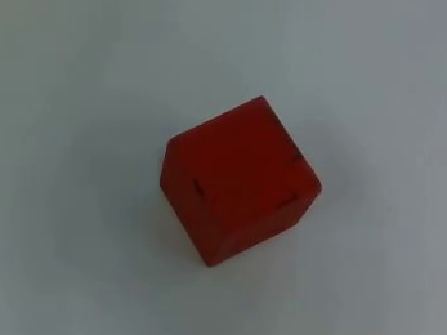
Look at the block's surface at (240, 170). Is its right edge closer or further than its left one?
further
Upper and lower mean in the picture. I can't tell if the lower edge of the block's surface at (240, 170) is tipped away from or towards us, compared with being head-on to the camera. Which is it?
towards
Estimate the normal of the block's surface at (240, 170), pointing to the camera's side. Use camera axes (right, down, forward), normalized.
(0.15, -0.38, -0.91)
